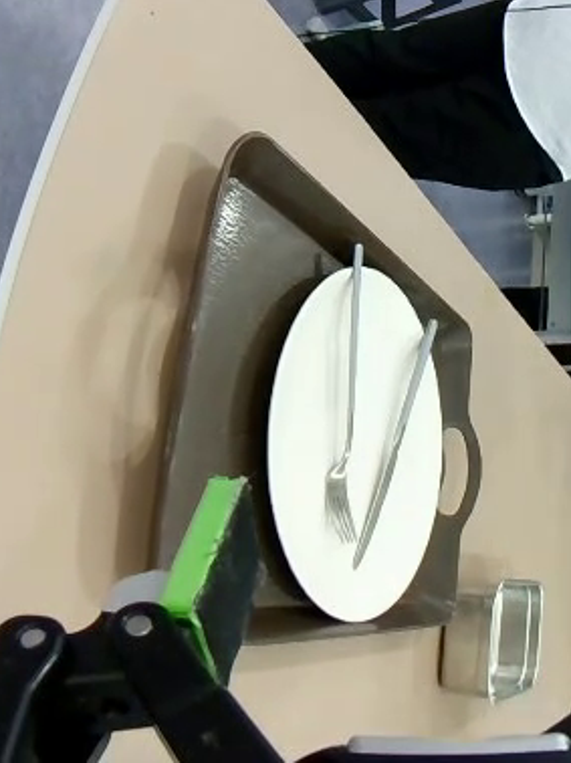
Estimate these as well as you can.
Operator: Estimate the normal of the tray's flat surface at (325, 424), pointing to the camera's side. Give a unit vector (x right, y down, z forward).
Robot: (0.78, -0.03, -0.63)
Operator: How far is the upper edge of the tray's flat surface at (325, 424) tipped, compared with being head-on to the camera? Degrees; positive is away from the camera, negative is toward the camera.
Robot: 1
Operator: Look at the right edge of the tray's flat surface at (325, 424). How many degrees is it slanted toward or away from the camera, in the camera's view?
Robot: Away from the camera by 54°.
